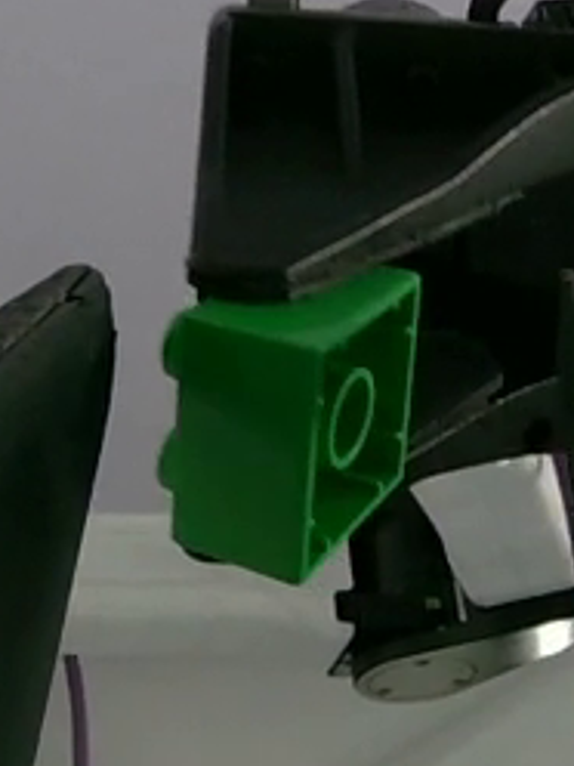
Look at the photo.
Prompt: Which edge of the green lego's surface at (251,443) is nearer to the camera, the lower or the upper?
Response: upper

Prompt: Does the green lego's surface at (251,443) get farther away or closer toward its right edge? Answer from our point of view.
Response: closer

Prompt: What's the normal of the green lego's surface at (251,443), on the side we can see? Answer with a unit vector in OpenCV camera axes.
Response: [-0.48, 0.38, -0.79]

